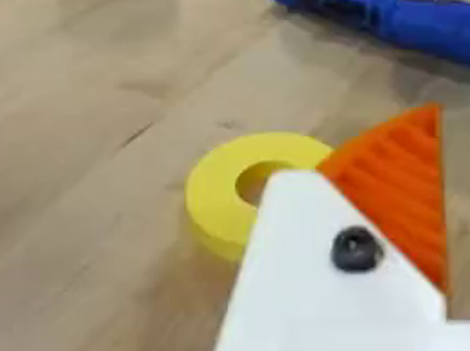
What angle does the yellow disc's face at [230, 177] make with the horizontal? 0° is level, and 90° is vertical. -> 1 deg
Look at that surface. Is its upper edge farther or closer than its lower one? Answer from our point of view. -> farther
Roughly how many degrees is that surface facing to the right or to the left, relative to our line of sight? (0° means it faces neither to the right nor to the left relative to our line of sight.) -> left by 9 deg
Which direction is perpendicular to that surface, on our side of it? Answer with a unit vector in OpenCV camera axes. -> x=-0.10, y=-0.72, z=-0.68
